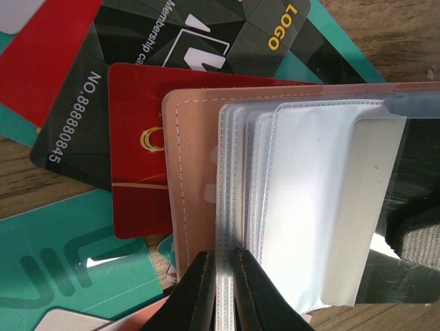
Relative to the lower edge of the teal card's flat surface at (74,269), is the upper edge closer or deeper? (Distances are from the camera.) Closer
